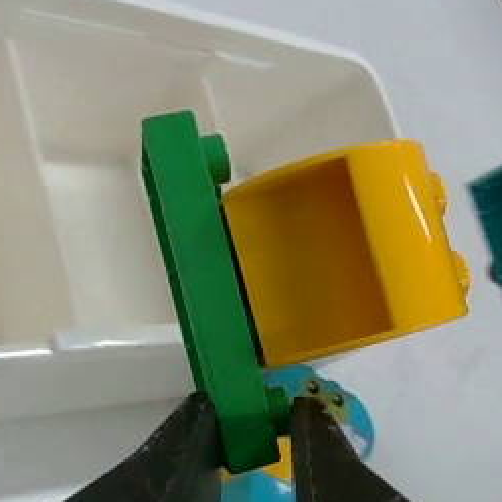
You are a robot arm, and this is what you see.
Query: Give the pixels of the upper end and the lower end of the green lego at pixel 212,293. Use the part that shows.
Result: 164,114 and 258,467
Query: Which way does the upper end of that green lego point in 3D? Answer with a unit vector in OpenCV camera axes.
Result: (-0.26, -0.96, 0.13)
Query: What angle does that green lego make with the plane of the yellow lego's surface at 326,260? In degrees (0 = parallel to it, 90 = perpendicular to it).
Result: 0 deg.
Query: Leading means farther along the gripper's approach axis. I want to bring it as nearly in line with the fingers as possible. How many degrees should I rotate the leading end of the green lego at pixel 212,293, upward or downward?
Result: Turn it downward by 38 deg.
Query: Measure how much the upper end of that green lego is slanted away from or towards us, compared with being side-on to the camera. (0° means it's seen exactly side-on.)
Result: Away from us by 5 deg.
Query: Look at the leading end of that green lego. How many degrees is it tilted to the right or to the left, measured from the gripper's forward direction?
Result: To the left by 18 deg.
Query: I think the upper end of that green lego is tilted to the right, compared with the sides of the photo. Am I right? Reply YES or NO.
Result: NO
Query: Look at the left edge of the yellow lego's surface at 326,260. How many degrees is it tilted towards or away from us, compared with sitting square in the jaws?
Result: Away from us by 11 deg.
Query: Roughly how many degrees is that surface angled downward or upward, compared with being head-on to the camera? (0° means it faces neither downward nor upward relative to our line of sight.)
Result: Upward by 3 deg.
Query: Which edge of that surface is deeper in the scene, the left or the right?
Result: The left edge.
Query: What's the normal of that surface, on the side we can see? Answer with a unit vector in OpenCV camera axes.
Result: (-0.26, -0.07, -0.96)
